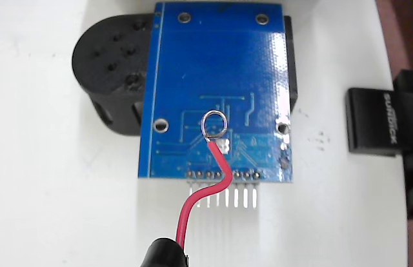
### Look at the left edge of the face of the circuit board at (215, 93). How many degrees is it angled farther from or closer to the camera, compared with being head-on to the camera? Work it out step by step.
Normal (right, down, forward): [-0.03, -0.37, -0.93]
Result: farther from the camera by 1 deg

